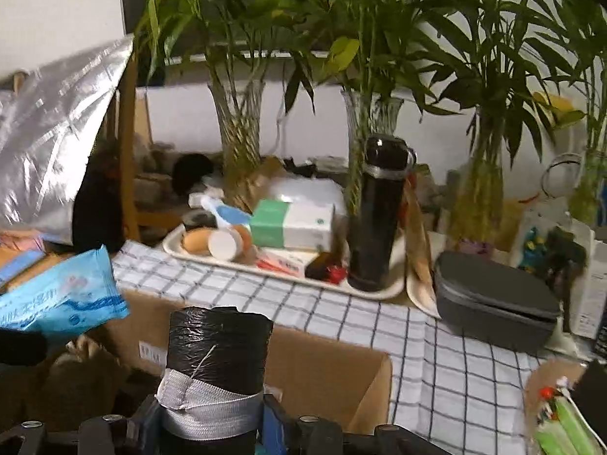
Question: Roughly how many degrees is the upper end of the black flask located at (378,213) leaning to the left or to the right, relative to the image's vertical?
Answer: 10° to the right

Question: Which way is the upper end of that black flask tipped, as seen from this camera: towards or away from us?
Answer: towards us

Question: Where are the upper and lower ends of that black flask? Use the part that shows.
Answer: (390,136) and (362,290)

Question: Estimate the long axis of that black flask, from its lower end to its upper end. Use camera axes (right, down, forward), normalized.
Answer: [0.10, -0.89, -0.44]

